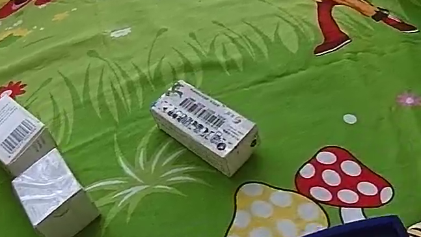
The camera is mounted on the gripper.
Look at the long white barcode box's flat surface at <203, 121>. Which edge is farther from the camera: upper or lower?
Upper.
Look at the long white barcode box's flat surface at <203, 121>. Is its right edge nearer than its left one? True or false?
True.
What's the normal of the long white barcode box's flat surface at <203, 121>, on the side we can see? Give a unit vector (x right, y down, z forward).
x=-0.18, y=-0.62, z=-0.76
